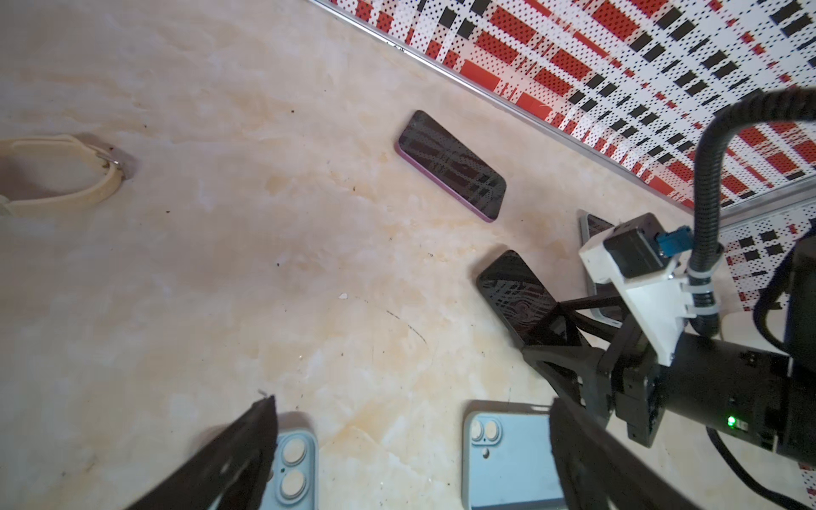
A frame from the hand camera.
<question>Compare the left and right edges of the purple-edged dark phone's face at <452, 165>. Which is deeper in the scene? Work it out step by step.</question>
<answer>Normal (right, down, forward): (0.41, -0.30, -0.86)
Result: Right</answer>
